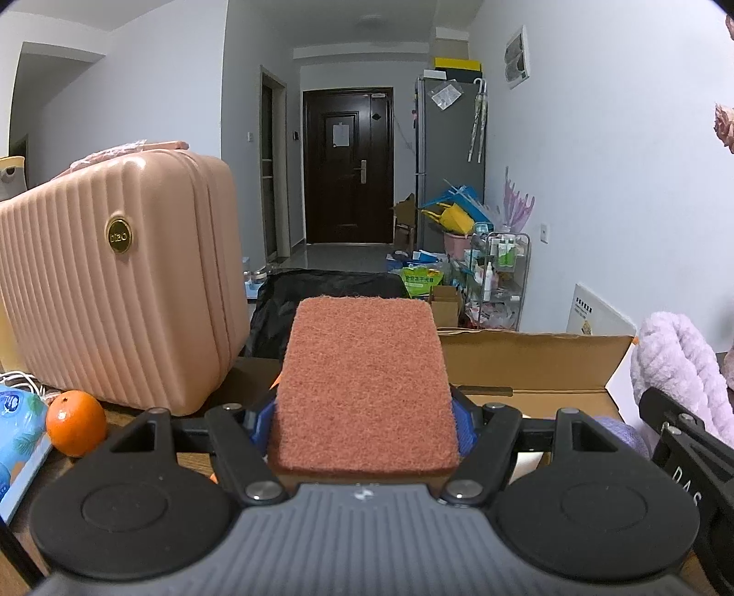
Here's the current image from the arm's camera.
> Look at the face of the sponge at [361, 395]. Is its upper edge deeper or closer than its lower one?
deeper
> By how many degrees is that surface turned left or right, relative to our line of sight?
2° right
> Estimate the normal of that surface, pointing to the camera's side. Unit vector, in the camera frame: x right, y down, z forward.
[0.04, -0.79, -0.61]
